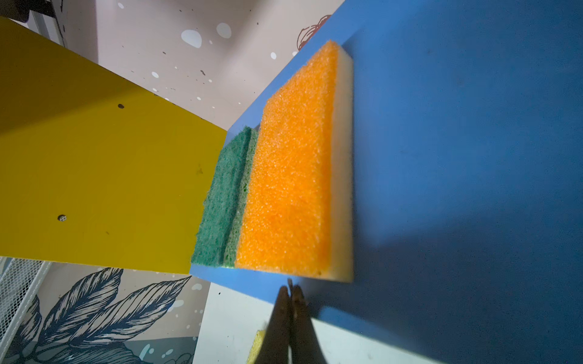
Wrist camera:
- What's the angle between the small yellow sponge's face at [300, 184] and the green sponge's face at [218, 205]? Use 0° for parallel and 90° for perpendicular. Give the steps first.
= Normal (right, down, forward): x=-0.76, y=-0.31, z=-0.57
Other normal: x=-0.76, y=-0.32, z=-0.57
Result: 1°
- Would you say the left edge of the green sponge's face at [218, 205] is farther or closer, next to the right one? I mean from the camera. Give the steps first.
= Normal (right, down, forward): x=-0.76, y=-0.32, z=-0.57
Result: farther
